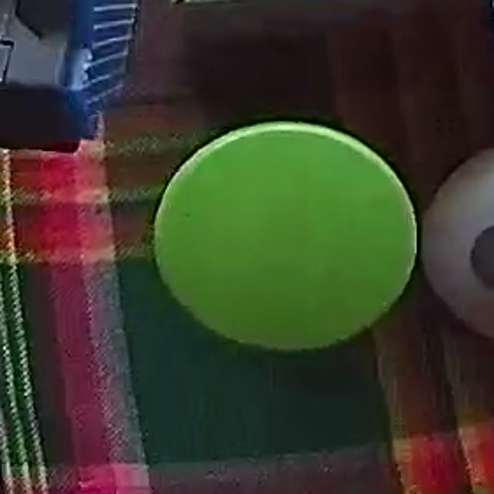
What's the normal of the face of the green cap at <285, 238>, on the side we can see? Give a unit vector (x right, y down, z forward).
[0.05, 0.05, -1.00]

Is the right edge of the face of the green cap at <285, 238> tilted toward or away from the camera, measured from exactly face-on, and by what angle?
Away from the camera by 5°.

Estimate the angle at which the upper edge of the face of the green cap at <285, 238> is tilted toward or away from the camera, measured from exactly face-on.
Toward the camera by 2°.

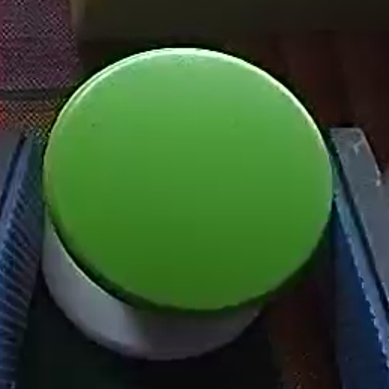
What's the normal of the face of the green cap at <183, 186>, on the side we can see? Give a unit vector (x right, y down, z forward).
[0.06, -0.29, -0.96]

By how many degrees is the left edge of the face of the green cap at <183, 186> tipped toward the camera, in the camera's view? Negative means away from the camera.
3

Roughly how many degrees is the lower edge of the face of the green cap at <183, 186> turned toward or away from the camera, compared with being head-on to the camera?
Toward the camera by 17°.

